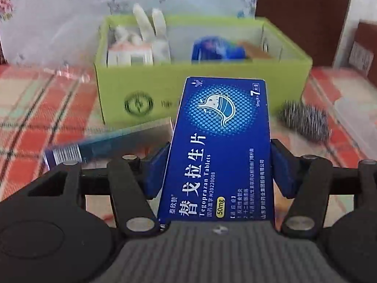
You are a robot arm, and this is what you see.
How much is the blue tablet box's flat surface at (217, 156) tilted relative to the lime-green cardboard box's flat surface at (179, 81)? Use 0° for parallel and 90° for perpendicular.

85°

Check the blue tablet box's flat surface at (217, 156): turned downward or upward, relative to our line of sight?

up

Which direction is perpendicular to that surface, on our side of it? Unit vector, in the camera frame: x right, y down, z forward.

[-0.05, -0.61, -0.79]

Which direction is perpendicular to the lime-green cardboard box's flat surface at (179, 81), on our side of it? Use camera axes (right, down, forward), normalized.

[0.19, 0.71, -0.68]

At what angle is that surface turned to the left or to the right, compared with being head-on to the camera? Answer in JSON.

{"direction": "right", "degrees": 11}

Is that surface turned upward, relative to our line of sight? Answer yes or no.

no

